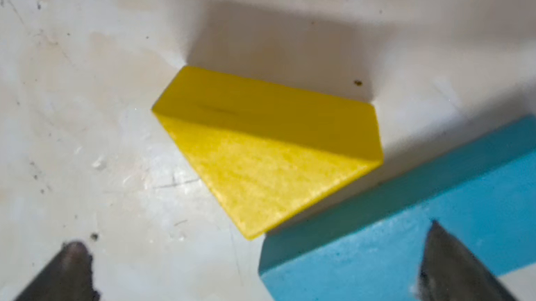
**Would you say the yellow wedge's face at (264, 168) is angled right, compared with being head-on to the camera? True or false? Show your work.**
Normal (right, down, forward): x=-0.13, y=0.50, z=-0.85
Result: false

